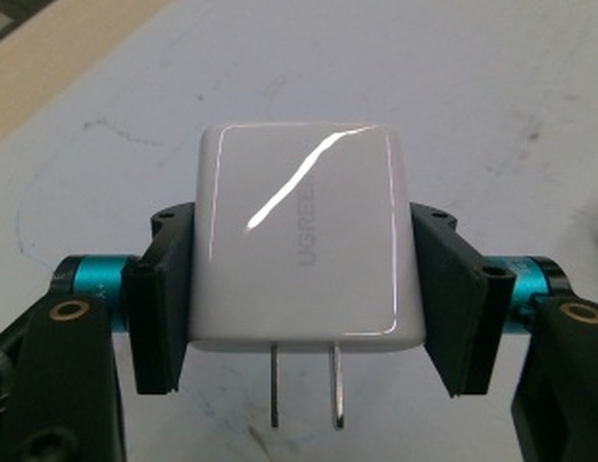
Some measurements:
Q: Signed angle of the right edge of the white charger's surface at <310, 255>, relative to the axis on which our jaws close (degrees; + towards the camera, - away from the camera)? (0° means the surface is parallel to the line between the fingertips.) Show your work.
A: Normal (right, down, forward): (0.05, -0.32, -0.94)
Line between the fingertips: (1.00, 0.00, 0.09)
Result: 2
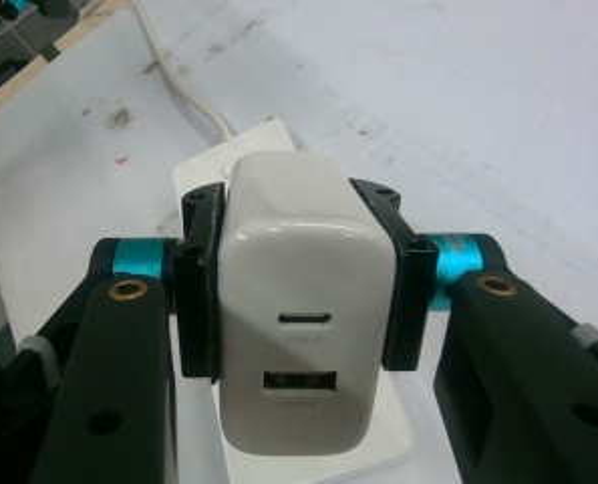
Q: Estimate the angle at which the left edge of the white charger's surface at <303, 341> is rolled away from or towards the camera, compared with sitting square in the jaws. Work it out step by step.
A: Normal (right, down, forward): (0.09, 0.35, -0.93)
Line between the fingertips: (0.99, 0.01, 0.11)
Result: away from the camera by 1 deg
